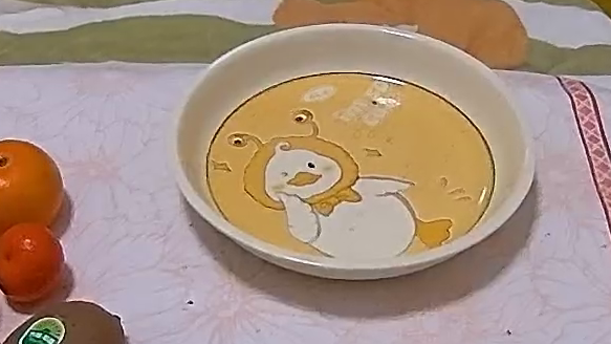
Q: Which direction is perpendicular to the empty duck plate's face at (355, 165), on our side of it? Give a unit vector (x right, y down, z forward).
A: x=-0.01, y=-0.71, z=-0.70
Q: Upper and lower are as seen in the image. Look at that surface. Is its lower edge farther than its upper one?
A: No
